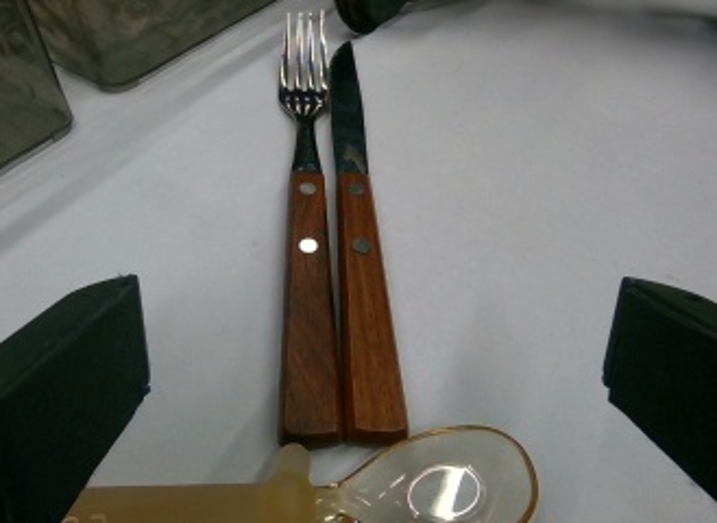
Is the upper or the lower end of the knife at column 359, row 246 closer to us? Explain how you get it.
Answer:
Ends: lower column 375, row 442; upper column 342, row 45
Axis, upper to lower (right, down, forward): [0.06, 0.76, -0.65]
Result: The lower end.
